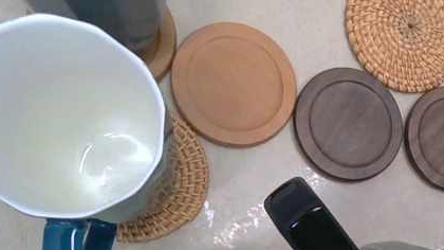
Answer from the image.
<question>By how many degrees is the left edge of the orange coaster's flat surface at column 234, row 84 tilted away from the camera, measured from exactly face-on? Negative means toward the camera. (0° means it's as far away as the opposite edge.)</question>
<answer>-3</answer>
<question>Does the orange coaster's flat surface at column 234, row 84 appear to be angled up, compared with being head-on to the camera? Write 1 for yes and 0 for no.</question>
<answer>1</answer>
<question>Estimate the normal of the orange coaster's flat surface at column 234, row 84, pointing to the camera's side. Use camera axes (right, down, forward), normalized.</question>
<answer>x=0.02, y=-0.30, z=-0.95</answer>
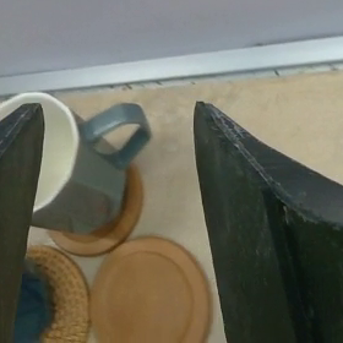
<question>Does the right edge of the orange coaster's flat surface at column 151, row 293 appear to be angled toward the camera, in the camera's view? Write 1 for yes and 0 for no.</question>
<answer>1</answer>
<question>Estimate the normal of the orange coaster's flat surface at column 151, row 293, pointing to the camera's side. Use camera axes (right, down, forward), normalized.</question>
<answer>x=-0.32, y=-0.23, z=-0.92</answer>
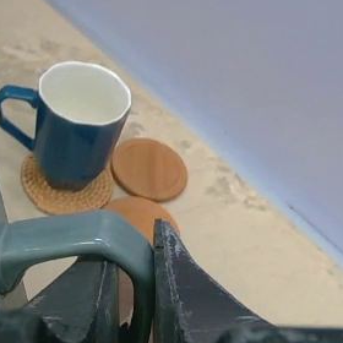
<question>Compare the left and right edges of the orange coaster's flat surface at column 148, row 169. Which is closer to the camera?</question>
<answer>left</answer>
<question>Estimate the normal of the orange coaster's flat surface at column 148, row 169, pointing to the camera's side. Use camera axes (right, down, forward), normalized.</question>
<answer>x=0.31, y=-0.62, z=-0.72</answer>
